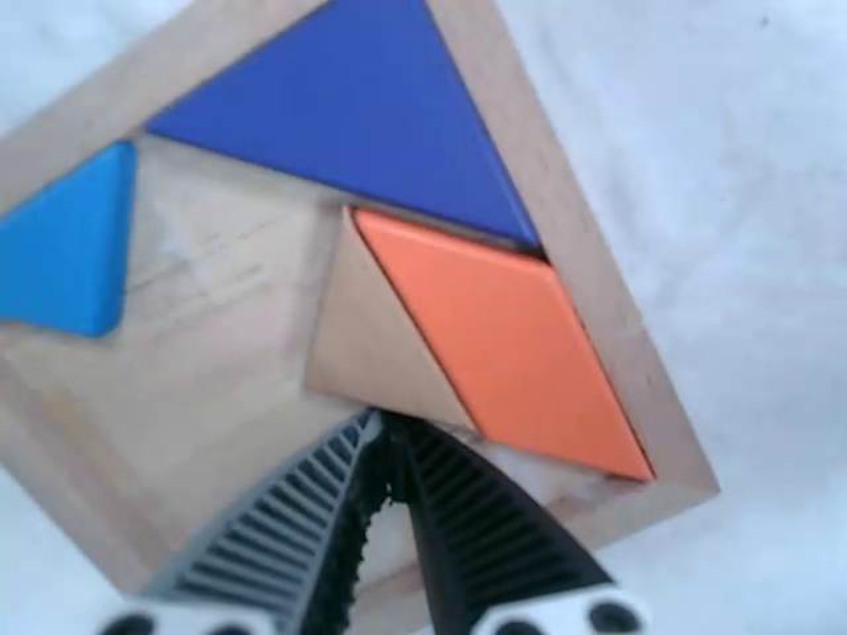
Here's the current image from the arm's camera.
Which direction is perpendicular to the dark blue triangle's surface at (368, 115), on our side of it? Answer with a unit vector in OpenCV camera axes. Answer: (-0.02, 0.31, -0.95)
